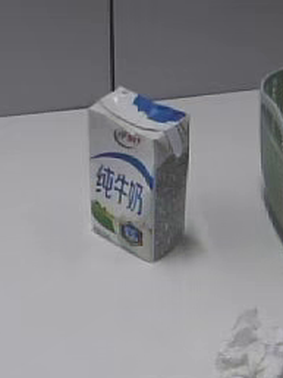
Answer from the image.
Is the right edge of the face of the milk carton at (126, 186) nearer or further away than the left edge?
nearer
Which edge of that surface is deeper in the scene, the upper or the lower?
lower
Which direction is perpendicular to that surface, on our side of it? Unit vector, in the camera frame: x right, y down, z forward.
(-0.64, 0.47, -0.61)
